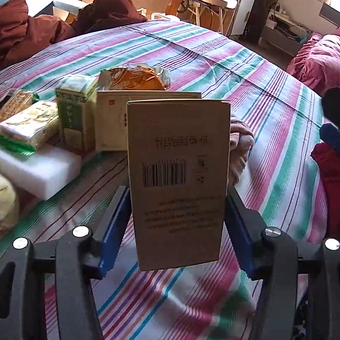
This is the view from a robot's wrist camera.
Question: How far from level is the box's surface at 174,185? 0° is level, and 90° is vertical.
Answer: 53°

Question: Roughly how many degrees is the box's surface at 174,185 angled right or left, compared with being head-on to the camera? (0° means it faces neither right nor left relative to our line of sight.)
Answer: right by 12°

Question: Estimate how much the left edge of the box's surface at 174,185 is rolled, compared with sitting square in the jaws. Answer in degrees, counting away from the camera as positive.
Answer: -10

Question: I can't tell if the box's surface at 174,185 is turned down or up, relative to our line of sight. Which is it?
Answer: down

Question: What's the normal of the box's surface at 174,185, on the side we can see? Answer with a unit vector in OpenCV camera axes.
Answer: [0.17, 0.31, -0.94]

